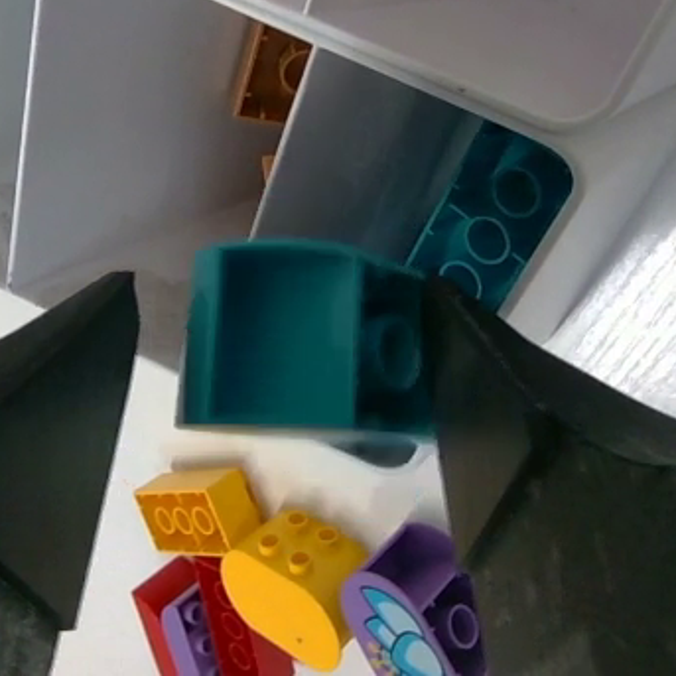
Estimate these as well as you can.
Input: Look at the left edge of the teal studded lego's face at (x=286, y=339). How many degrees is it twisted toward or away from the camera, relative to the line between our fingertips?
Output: 13° away
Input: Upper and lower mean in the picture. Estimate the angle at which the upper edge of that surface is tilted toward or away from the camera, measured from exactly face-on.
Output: 7° away
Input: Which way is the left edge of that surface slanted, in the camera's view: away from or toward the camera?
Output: away
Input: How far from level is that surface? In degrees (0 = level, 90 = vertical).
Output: 42°
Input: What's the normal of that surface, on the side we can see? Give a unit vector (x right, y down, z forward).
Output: x=-0.19, y=-0.11, z=-0.98
